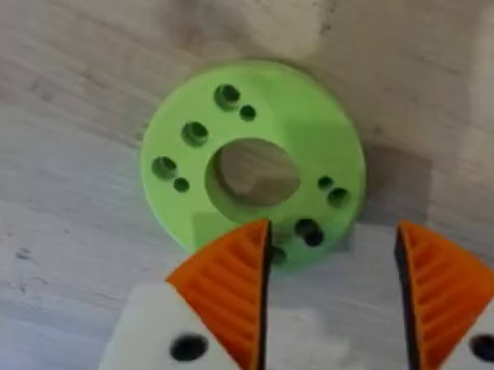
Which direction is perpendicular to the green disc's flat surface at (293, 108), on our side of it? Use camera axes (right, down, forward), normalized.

(-0.12, 0.39, -0.91)

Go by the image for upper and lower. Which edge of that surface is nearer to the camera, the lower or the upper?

Upper.

